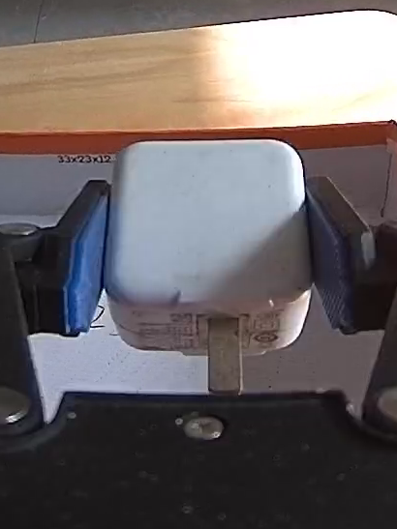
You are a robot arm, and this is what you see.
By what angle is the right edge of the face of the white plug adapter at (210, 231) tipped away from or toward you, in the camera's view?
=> toward me by 1°
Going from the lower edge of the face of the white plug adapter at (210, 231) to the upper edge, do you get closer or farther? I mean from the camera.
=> farther
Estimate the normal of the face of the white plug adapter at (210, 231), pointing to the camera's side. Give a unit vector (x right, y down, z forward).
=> x=-0.03, y=-0.46, z=-0.89
